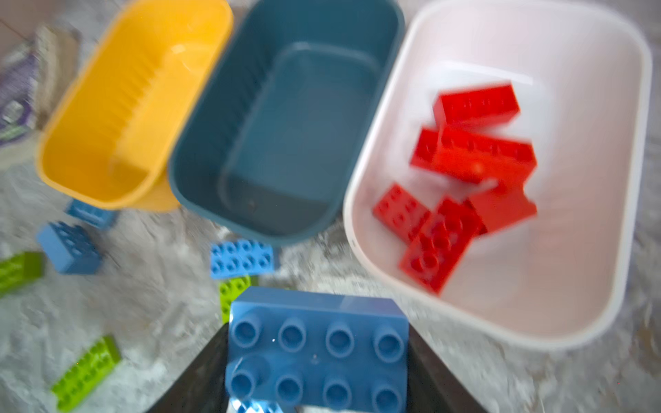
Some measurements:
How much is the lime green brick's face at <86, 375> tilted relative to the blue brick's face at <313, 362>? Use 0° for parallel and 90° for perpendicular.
5 deg
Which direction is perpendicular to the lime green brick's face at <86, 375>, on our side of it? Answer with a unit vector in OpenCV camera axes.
(-0.03, -0.21, -0.98)
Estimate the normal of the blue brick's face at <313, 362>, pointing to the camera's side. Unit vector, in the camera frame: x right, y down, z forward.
(-0.02, -0.12, -0.99)
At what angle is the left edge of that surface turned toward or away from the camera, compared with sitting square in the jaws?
6 deg away from the camera
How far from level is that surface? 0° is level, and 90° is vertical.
9 deg
